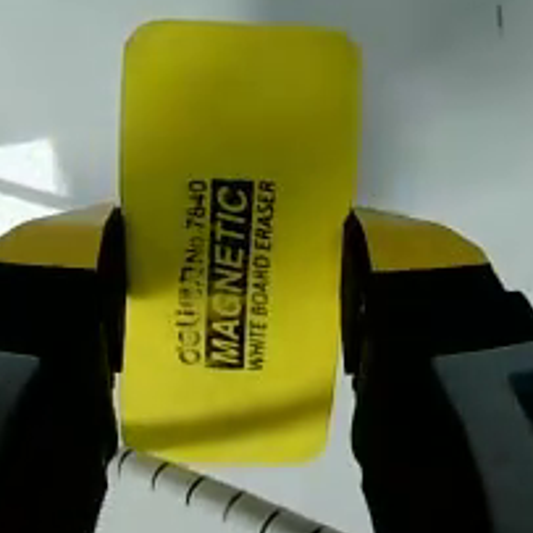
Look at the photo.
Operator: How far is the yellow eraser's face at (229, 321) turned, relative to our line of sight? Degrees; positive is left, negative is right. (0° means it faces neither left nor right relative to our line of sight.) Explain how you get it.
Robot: Normal (right, down, forward): x=0.09, y=0.42, z=-0.91
Result: -1
